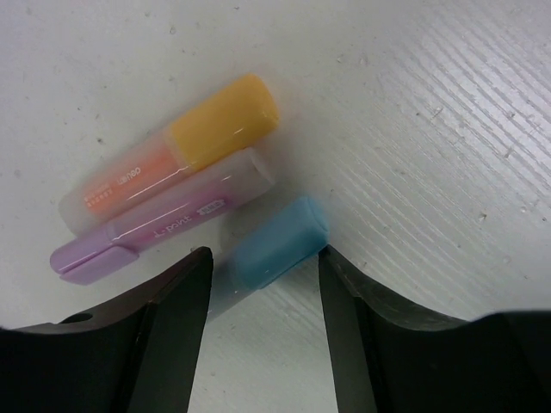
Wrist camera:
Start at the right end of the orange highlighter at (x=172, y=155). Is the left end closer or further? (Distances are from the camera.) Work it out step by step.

Ends: left (x=64, y=222); right (x=271, y=95)
Axis, right to left (right, down, forward): (-0.84, 0.39, 0.36)
Result: Further.

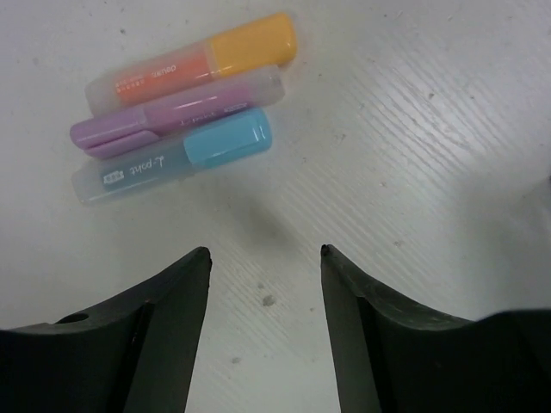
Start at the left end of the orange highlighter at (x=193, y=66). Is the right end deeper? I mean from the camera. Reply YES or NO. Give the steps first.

Ends: right (x=294, y=31); left (x=87, y=102)
Axis, left to right (right, down, forward): (0.95, -0.24, -0.18)
Result: NO

